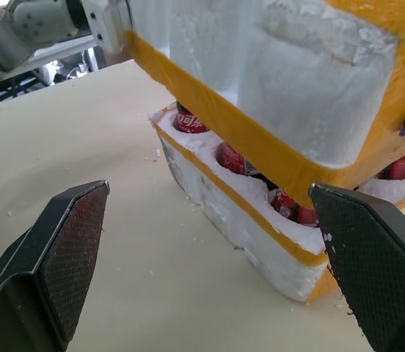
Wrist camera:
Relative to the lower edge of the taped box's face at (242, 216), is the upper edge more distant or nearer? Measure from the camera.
Nearer.
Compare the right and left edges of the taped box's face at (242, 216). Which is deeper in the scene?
The left edge.
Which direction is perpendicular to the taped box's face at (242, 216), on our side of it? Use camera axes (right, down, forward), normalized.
(-0.83, 0.43, -0.36)
